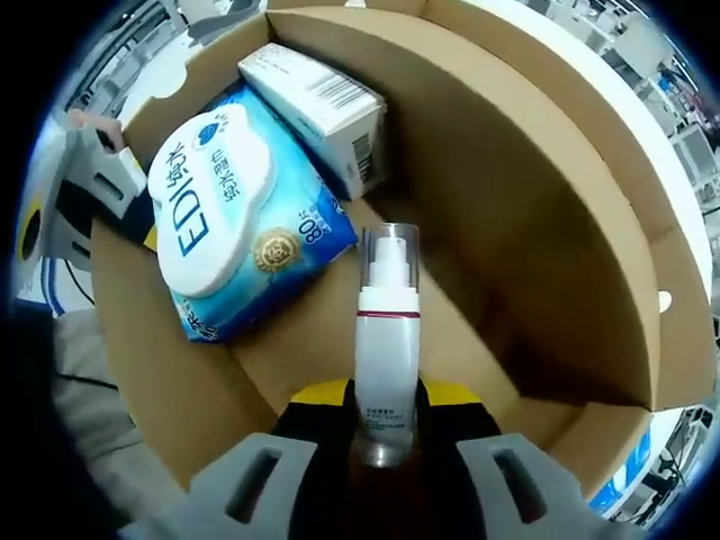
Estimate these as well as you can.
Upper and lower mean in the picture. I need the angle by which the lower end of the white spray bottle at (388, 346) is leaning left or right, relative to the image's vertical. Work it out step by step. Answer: Ends: lower (381, 466); upper (392, 224)
Result: Left by 3°.
